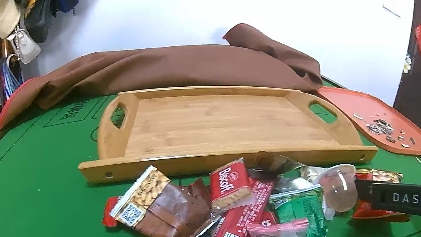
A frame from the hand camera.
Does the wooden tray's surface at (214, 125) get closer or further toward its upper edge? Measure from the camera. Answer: further
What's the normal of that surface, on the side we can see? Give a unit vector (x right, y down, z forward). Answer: (0.04, -0.92, -0.39)
